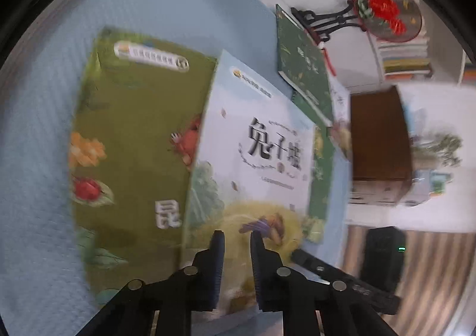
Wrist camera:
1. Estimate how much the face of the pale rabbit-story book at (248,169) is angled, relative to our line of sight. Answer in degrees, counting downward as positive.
-4
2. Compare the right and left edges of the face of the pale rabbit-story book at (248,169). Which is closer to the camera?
The left edge
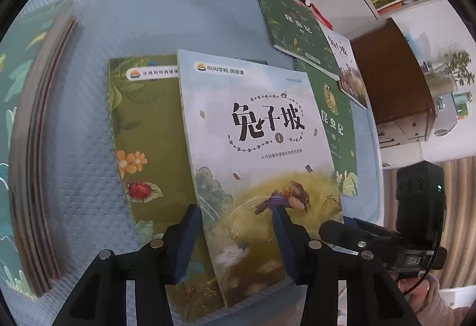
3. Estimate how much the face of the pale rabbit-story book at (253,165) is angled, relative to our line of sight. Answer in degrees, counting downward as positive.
-7
